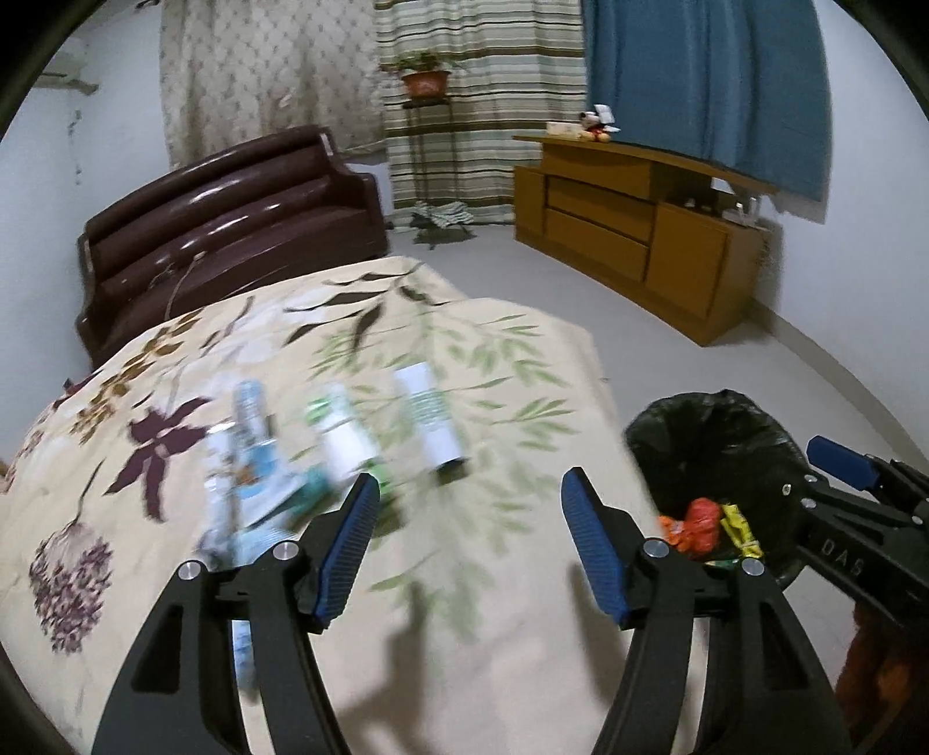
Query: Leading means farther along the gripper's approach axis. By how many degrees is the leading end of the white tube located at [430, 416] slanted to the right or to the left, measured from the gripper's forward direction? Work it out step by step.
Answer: Ends: upper [411, 364]; lower [451, 467]
Axis, lower to upper (right, down, forward): x=-0.31, y=-0.52, z=0.79
Fingers: x=0.00, y=-0.23, z=0.97
Result: To the left by 19°
